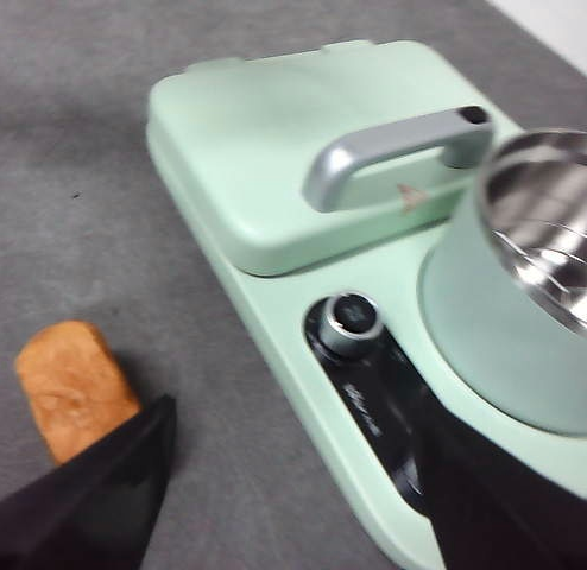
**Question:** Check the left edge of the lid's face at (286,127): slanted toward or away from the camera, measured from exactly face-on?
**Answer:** Toward the camera.

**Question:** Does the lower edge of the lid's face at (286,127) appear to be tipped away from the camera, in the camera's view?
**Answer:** No.

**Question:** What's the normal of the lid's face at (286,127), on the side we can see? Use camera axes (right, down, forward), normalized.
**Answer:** (0.19, -0.58, -0.79)

